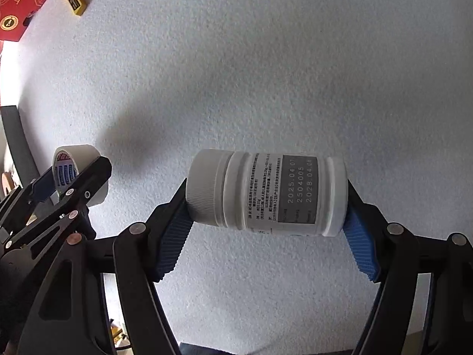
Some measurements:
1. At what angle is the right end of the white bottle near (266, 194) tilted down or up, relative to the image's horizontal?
3 degrees down
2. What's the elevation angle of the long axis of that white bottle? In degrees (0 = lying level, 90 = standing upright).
3 degrees
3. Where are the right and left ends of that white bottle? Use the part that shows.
(347, 196) and (186, 187)
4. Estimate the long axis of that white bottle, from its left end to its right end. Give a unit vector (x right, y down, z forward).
x=0.98, y=0.07, z=-0.19
